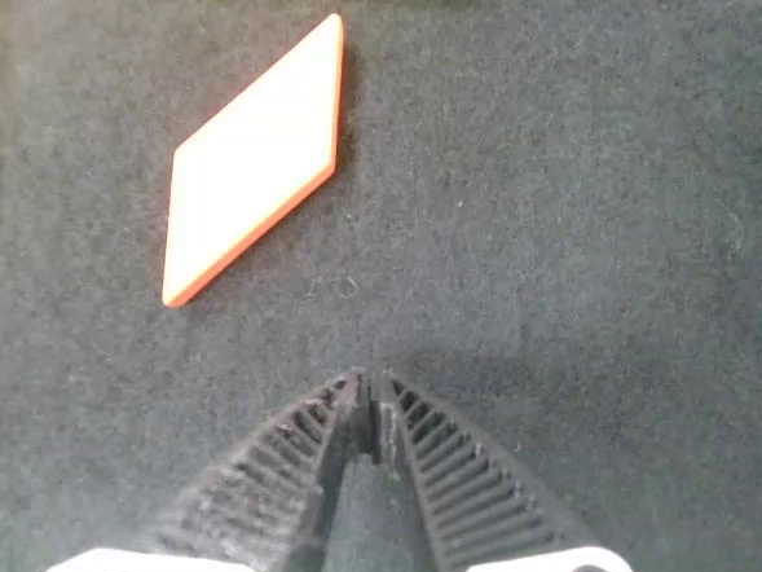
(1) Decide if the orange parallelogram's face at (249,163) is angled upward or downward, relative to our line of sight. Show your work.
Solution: Normal (right, down, forward): [-0.08, -0.12, -0.99]
Result: Upward.
